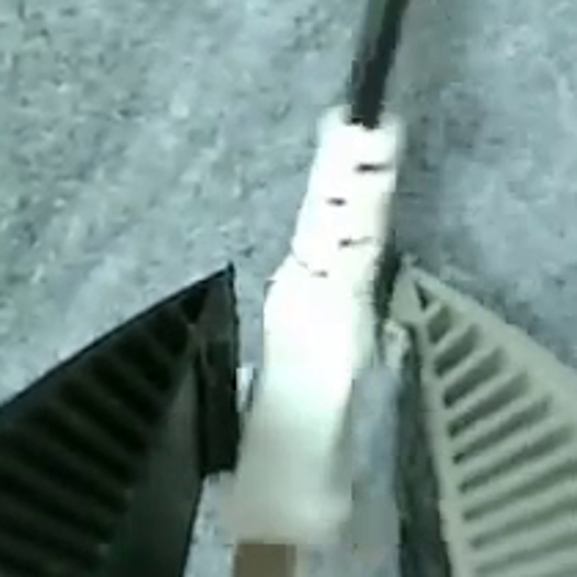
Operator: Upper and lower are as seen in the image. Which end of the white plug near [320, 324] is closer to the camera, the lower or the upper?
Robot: the upper end
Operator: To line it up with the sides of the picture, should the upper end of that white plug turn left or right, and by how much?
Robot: turn it 11 deg left
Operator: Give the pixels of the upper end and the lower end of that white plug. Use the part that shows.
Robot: [361, 113] and [277, 550]
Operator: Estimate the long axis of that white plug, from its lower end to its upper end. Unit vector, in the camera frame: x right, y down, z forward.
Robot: (0.18, -0.95, -0.24)
